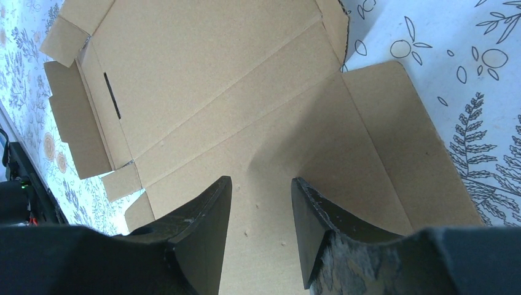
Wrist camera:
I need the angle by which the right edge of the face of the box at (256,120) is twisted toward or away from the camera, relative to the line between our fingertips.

32° toward the camera.

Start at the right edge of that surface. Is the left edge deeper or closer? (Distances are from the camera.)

Deeper.

